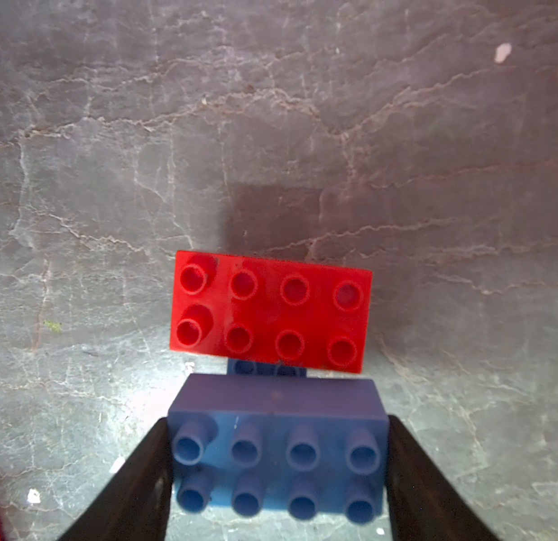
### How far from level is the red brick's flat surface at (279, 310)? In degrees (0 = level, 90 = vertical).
1°

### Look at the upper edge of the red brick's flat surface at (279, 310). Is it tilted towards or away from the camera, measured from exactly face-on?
Towards

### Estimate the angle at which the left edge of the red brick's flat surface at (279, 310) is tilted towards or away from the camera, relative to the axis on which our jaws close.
3° away

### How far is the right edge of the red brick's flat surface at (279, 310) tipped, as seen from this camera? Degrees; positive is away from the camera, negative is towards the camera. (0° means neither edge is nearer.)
-3

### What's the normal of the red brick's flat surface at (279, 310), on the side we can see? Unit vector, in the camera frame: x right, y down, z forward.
x=-0.06, y=0.08, z=-0.99

